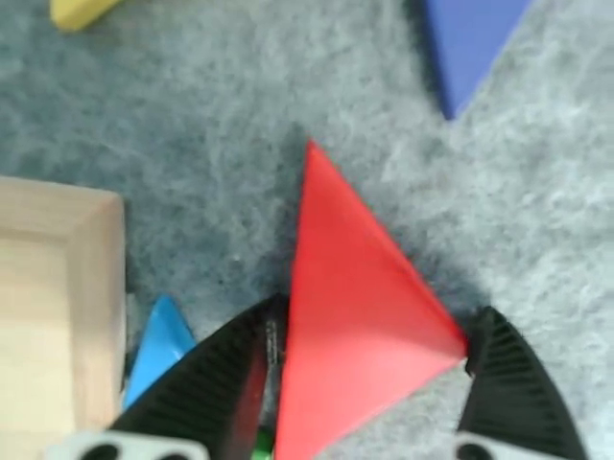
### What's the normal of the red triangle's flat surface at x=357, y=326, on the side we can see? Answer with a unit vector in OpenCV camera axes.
[-0.04, 0.29, -0.96]

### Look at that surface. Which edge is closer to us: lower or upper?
Upper.

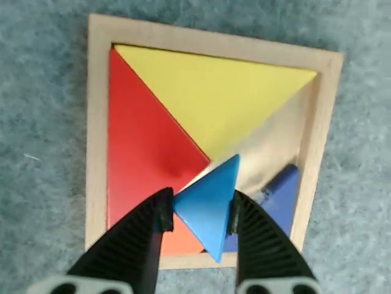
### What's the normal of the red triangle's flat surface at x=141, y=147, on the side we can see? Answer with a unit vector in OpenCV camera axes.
[0.18, 0.25, -0.95]

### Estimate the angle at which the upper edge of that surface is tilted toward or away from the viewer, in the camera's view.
Toward by 14 degrees.

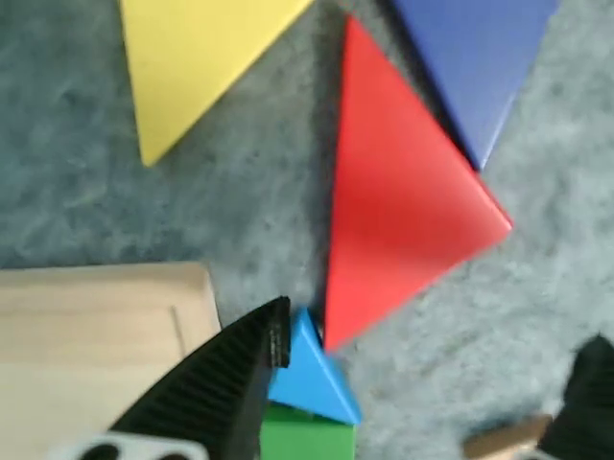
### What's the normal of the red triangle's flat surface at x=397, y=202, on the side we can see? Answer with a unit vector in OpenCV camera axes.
[-0.05, 0.44, -0.89]

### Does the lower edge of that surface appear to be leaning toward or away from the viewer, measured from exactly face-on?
Away.

